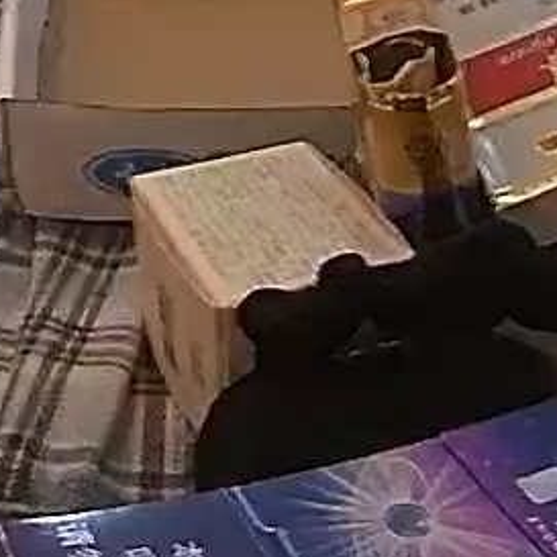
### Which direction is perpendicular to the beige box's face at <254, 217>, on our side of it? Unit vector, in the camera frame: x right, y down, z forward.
(0.00, -0.76, -0.65)

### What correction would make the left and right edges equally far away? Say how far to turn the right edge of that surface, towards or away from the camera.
Turn it 1° away from the camera

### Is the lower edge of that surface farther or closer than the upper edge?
Closer

